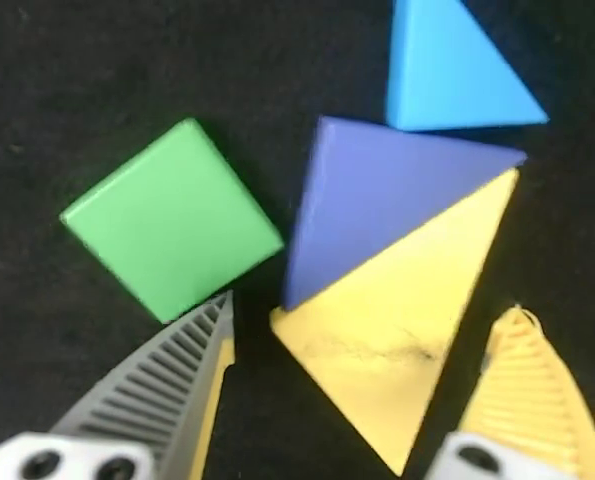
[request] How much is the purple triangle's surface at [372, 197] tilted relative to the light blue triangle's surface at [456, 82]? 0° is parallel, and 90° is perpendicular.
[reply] 4°.
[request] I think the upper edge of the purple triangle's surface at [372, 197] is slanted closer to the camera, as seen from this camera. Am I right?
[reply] Yes.
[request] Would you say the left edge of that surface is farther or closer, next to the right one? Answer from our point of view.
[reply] Closer.
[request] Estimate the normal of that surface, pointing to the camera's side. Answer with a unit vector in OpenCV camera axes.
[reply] [0.12, 0.34, -0.93]
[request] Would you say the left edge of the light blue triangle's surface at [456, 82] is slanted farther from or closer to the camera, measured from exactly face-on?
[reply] Closer.
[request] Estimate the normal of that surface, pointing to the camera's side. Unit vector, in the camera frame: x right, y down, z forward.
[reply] [0.14, 0.28, -0.95]
